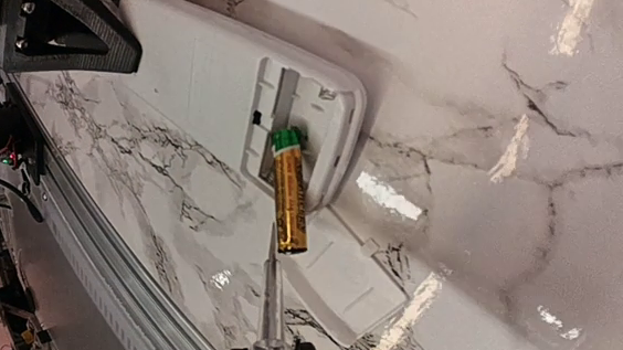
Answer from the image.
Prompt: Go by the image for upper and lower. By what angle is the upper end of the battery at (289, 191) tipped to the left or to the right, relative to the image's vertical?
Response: Left by 4°

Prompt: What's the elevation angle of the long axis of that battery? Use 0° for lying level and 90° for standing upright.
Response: 20°

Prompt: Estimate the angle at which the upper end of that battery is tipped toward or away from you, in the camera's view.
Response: Away by 14°

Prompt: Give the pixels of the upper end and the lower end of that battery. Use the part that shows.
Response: (284, 129) and (293, 253)

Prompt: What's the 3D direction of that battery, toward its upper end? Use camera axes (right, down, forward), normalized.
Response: x=-0.09, y=-0.96, z=0.28

